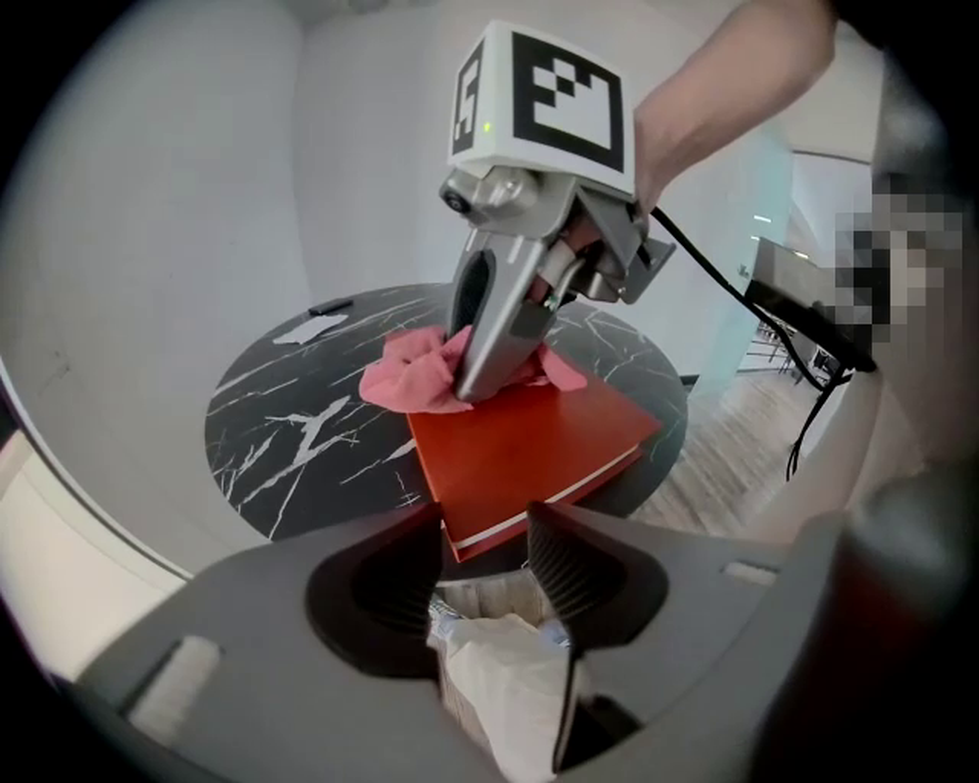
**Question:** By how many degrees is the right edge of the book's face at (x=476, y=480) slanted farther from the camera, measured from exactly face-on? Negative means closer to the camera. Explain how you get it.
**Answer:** Normal (right, down, forward): (0.06, -0.78, -0.62)
Result: 1

